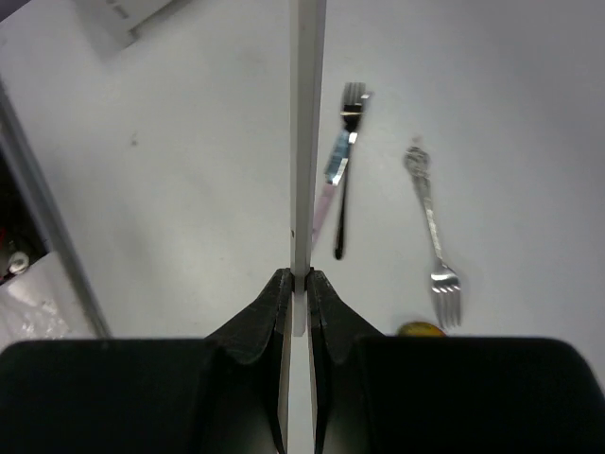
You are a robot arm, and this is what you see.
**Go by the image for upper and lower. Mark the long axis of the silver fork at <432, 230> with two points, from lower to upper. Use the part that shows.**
<454, 325> and <411, 139>

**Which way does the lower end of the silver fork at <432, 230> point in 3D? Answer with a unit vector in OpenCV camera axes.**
x=0.18, y=0.97, z=-0.13

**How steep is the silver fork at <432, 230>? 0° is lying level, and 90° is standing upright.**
0°

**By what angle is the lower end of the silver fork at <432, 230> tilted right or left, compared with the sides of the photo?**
right by 13°

